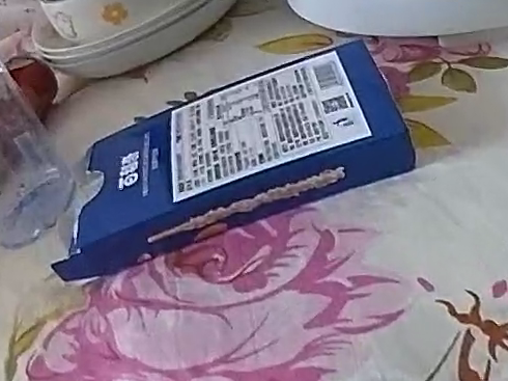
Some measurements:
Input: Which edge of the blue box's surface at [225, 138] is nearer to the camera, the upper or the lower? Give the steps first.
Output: Normal (right, down, forward): (-0.32, -0.70, -0.64)
Result: lower
